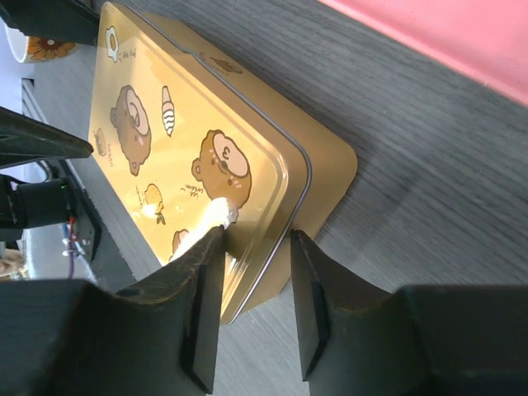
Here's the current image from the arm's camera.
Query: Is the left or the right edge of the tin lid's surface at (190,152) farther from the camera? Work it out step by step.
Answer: Normal (right, down, forward): x=-0.70, y=0.14, z=-0.70
Result: left
